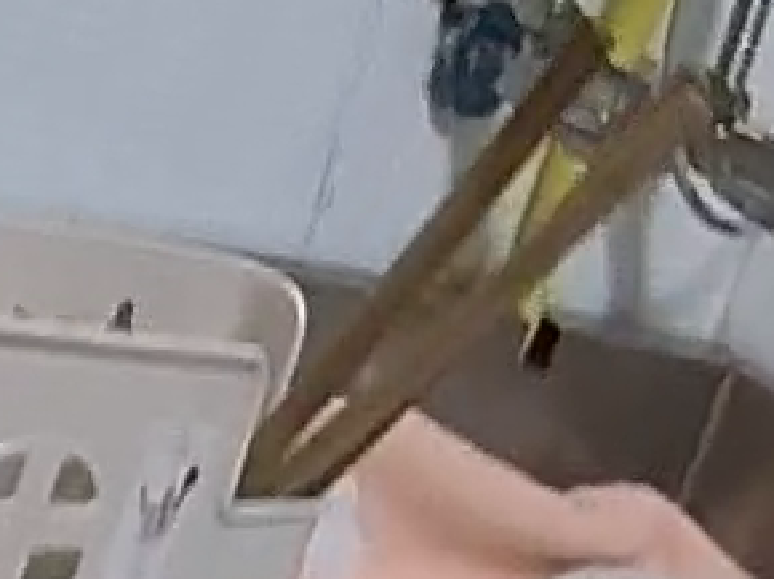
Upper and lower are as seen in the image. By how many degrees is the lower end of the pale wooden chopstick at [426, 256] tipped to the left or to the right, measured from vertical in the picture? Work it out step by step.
Ends: lower [236, 480]; upper [604, 29]
Result: left by 39°
